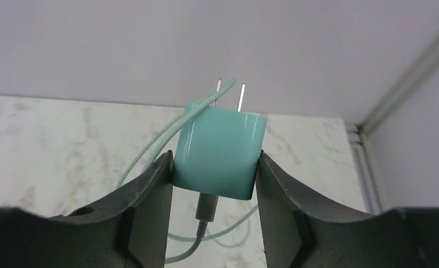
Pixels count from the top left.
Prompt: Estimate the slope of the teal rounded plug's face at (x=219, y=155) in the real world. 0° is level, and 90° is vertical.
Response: 32 degrees

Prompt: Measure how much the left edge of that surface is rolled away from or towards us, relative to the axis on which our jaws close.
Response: 2 degrees towards

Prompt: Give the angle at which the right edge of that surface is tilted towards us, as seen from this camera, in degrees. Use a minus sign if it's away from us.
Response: -2

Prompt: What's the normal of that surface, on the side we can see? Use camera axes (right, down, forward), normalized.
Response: (0.03, 0.00, -1.00)

